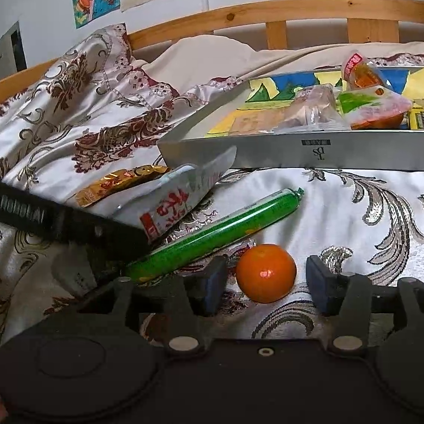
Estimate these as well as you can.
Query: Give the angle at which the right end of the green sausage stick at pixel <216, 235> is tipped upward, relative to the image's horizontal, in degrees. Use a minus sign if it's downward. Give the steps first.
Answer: Ends: right <304, 192>; left <128, 278>
Result: 26
